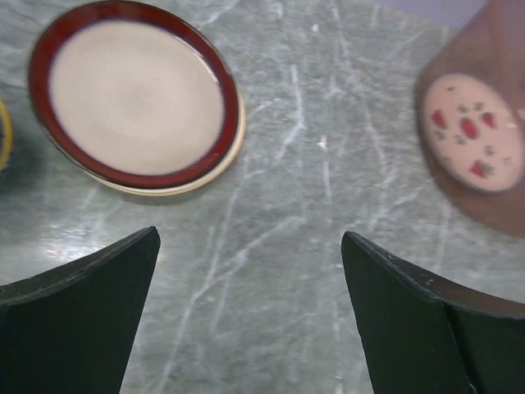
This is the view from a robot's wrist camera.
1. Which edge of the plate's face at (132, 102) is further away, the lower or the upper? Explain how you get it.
Normal (right, down, forward): x=0.46, y=-0.20, z=-0.87
Result: Upper.
